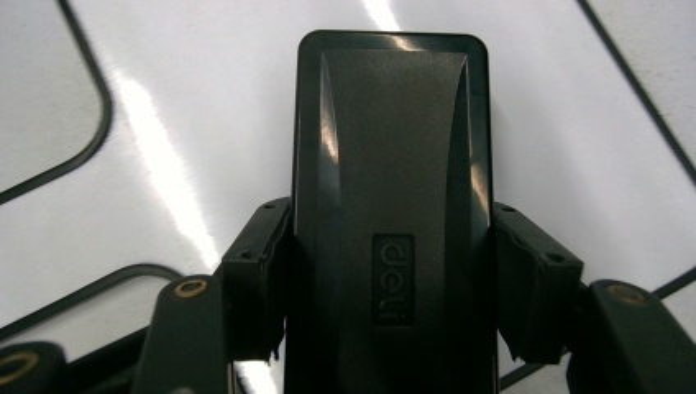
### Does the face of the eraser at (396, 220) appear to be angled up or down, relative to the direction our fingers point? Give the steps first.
Normal (right, down, forward): (-0.01, -0.19, -0.98)
Fingers: (-0.01, -0.31, 0.95)
Result: up

